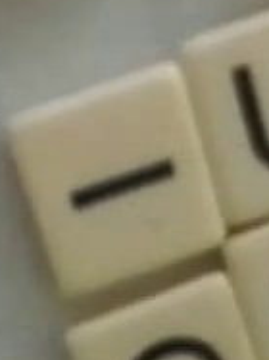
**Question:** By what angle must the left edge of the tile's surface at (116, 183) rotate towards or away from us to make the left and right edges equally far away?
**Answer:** turn it 8 degrees away from us

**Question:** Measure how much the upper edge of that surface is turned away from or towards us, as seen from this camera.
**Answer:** 6 degrees towards us

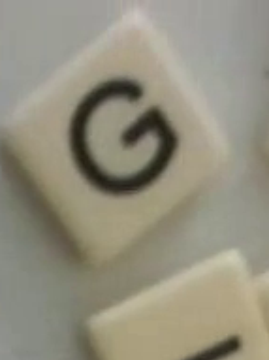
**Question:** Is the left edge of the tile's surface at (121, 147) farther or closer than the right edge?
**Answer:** closer

